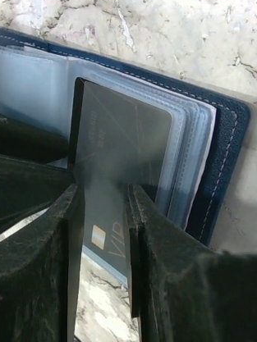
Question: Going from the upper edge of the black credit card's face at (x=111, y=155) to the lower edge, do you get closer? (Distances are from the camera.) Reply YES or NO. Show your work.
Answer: Normal (right, down, forward): x=-0.62, y=0.29, z=-0.73
Result: NO

